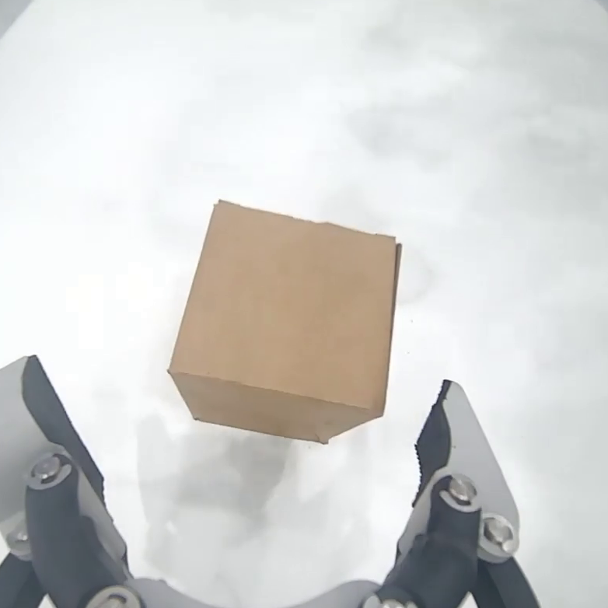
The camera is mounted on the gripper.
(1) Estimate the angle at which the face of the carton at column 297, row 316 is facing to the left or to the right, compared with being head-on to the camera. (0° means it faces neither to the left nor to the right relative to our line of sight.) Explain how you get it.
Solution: Normal (right, down, forward): (0.17, -0.45, -0.88)
Result: 10° to the right
